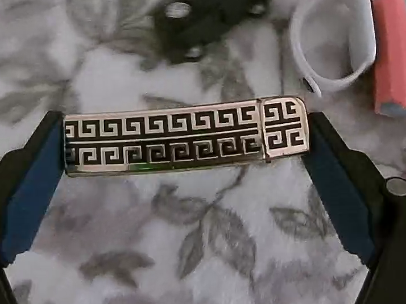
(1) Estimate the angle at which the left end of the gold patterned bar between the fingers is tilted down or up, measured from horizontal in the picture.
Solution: 5° down
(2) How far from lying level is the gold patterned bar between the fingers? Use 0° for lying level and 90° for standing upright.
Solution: 0°
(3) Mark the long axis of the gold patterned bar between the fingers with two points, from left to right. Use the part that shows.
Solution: column 63, row 145 and column 307, row 123
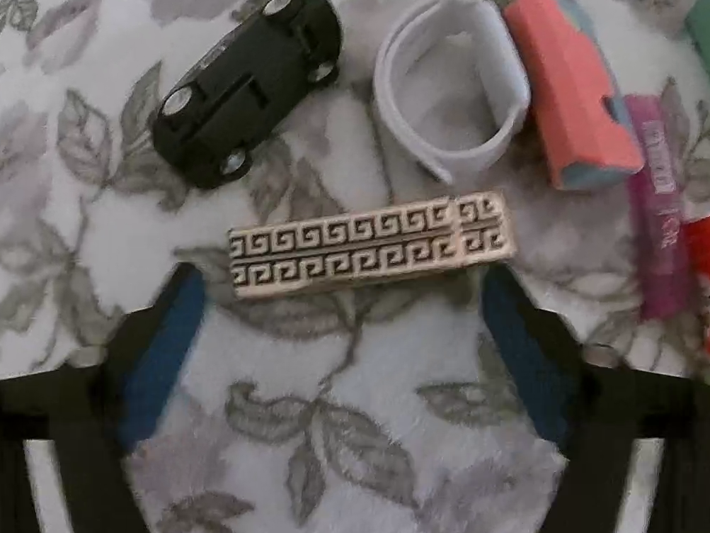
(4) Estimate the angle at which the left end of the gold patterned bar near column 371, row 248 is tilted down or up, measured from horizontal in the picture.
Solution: 10° down
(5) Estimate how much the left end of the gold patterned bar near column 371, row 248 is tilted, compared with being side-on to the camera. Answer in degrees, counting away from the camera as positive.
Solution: 2
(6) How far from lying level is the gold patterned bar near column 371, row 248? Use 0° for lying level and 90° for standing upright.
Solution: 3°
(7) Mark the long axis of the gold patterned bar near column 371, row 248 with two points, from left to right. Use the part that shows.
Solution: column 230, row 270 and column 510, row 219
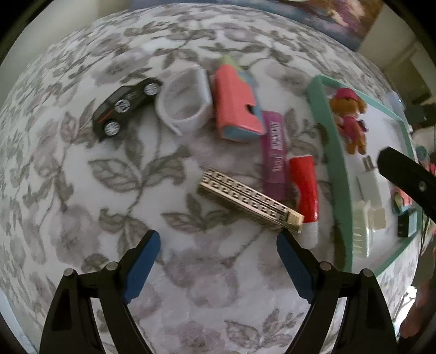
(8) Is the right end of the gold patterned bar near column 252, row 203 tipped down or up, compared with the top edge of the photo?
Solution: Down
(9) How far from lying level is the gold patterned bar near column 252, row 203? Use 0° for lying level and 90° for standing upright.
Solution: 0°
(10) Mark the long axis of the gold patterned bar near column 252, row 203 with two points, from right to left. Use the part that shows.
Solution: column 302, row 228 and column 202, row 177
